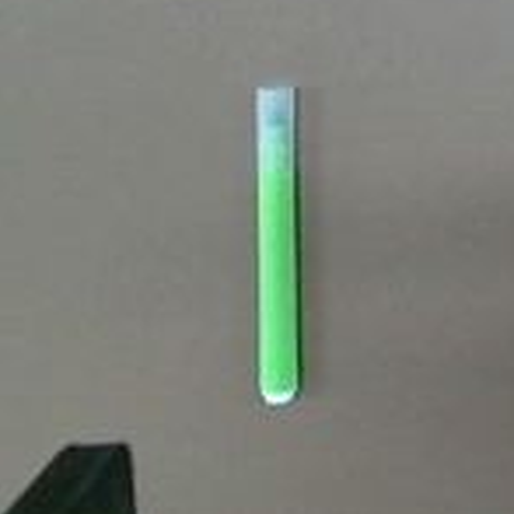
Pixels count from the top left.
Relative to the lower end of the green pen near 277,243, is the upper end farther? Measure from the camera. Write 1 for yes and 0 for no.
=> 0
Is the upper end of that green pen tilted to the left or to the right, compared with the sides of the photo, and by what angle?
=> 1 degree to the left
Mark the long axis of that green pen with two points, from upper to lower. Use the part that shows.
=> 275,88 and 280,404
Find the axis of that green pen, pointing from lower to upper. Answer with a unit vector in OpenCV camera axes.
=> (-0.04, -0.98, -0.21)
